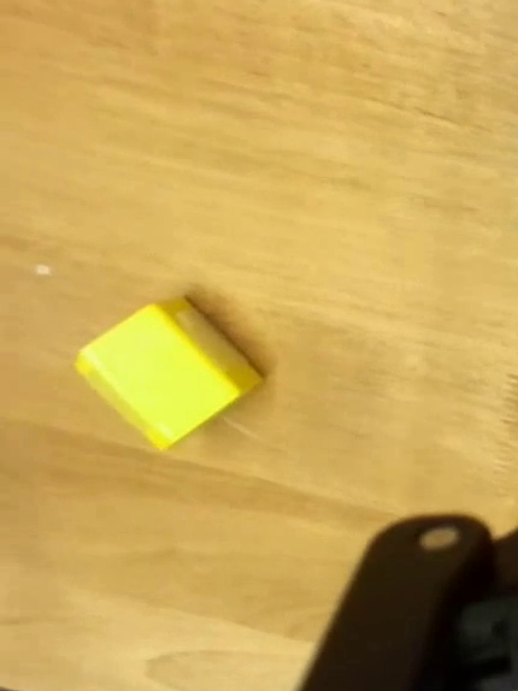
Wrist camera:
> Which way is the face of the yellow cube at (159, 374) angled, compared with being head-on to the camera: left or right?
Left.
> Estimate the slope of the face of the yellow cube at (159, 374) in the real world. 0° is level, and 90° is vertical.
37 degrees.
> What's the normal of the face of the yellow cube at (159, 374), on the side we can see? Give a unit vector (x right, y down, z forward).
[-0.09, -0.01, -1.00]
